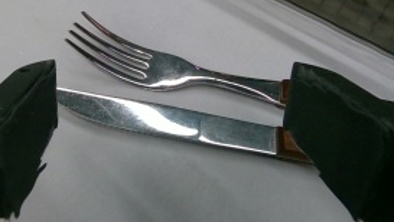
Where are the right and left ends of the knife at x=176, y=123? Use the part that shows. x=312, y=148 and x=55, y=100
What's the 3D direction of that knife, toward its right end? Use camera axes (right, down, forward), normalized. x=0.98, y=0.17, z=0.08
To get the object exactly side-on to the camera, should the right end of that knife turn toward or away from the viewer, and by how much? turn it toward the viewer by 1 degree
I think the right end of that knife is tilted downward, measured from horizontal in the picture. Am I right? yes
